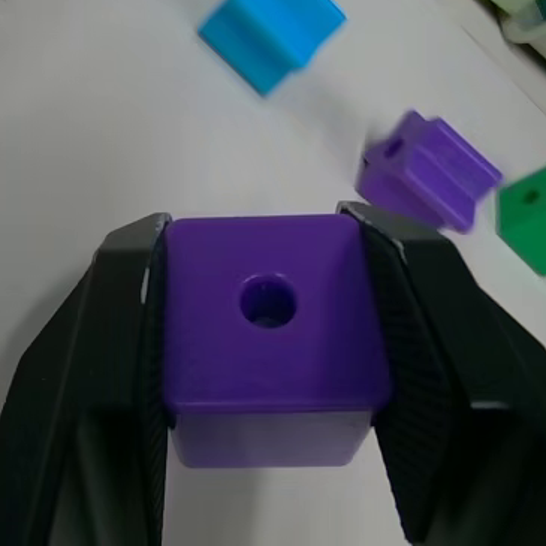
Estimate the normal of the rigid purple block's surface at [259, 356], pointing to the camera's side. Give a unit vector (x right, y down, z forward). x=0.07, y=-0.54, z=-0.84
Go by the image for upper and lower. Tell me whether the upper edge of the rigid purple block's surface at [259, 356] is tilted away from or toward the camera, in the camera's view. away
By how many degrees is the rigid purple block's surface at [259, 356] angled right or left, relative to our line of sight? right by 3°
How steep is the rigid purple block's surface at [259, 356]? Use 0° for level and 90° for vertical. 34°
